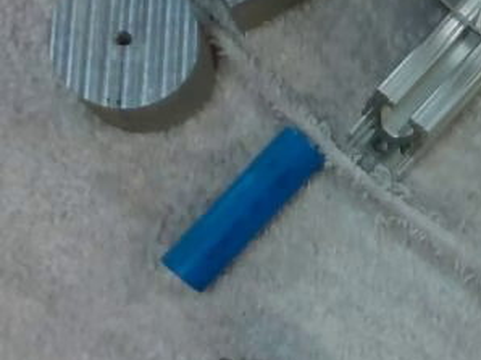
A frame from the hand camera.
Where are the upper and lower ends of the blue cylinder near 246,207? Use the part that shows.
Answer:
309,139 and 180,277
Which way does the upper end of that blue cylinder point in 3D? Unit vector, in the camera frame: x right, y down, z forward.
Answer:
x=0.67, y=-0.74, z=0.08
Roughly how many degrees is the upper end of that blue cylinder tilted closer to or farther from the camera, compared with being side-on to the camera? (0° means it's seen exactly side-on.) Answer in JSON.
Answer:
{"direction": "farther", "degrees": 4}
